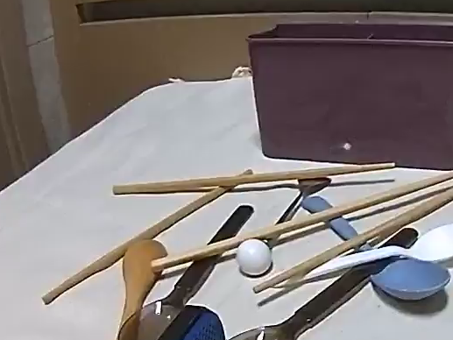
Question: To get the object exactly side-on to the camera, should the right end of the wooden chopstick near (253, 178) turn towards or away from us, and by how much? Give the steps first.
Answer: Ends: right (394, 165); left (113, 191)
Axis, left to right (right, down, forward): (0.96, -0.09, -0.28)
Result: Turn it 14 deg away from us.

